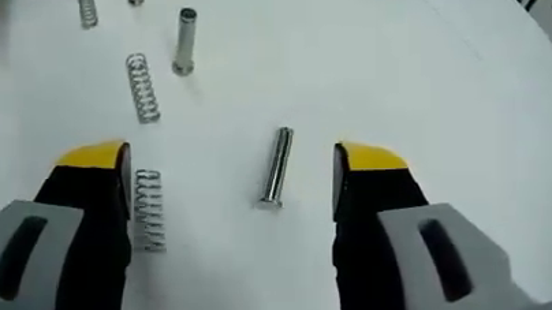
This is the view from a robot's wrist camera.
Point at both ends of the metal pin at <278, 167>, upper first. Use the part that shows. <286, 127> and <268, 206>
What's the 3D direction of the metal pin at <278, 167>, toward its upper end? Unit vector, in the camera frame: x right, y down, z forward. [0.18, -0.88, 0.44]
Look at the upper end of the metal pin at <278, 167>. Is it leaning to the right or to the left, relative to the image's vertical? right
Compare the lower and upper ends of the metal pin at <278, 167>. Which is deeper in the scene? upper
